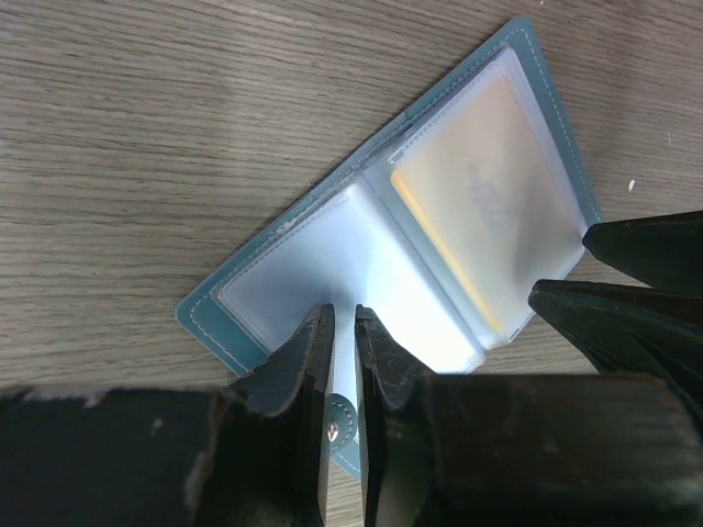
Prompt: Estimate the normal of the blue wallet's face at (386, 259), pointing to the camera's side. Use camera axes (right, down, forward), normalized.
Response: (0.29, 0.26, -0.92)

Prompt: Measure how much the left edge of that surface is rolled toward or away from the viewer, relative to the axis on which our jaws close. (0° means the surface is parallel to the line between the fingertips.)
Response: 16° toward the viewer

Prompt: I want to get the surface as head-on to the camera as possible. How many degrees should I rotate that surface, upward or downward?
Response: turn it 16° upward

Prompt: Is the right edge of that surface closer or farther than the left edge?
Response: farther

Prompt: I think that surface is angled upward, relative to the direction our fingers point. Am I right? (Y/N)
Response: Y

